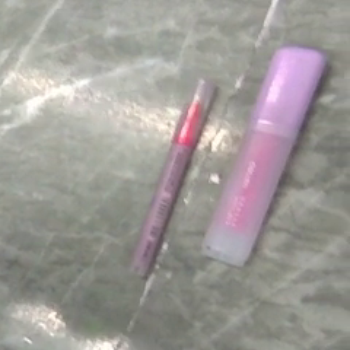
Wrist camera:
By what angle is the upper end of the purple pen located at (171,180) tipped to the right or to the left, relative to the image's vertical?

19 degrees to the right

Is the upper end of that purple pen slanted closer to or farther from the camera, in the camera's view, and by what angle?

3 degrees farther from the camera

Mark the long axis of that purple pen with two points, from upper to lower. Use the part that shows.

(205,80) and (138,275)

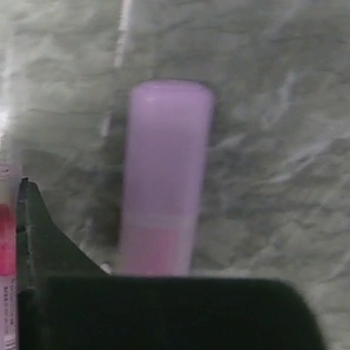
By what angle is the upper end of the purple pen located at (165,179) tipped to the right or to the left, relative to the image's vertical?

6 degrees to the right

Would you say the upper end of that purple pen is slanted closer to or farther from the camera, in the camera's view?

closer to the camera

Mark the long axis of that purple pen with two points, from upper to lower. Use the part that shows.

(175,80) and (154,280)

